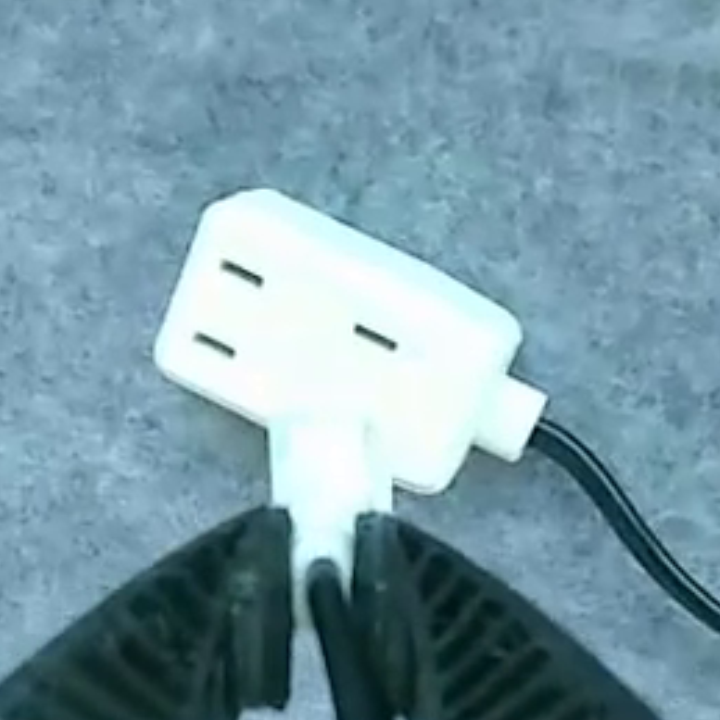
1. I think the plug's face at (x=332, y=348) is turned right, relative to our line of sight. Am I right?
no
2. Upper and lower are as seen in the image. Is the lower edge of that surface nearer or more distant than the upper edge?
more distant
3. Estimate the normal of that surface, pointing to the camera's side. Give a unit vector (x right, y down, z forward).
x=-0.30, y=0.26, z=-0.92
